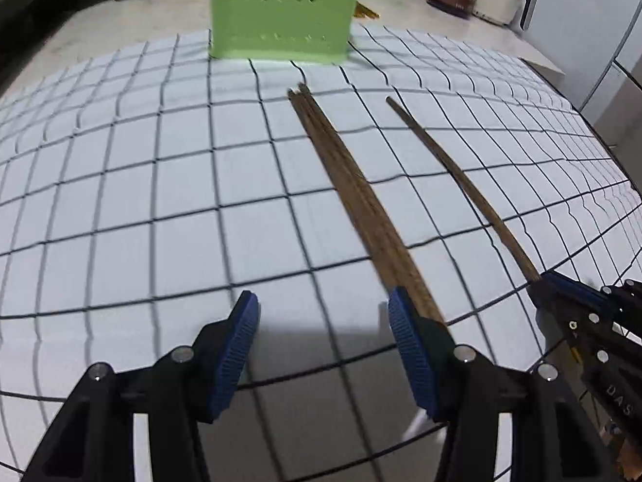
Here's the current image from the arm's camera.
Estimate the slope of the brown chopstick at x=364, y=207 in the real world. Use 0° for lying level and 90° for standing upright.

0 degrees

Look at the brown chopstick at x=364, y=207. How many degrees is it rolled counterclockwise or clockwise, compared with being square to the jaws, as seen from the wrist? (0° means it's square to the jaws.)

31 degrees CCW

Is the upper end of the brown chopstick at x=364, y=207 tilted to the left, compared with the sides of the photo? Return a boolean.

True

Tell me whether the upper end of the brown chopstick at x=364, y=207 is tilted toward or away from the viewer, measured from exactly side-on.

Away

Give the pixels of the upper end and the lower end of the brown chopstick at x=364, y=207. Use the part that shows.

x=292, y=88 and x=431, y=329

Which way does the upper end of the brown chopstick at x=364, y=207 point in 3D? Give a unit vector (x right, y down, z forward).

[-0.39, -0.83, 0.40]

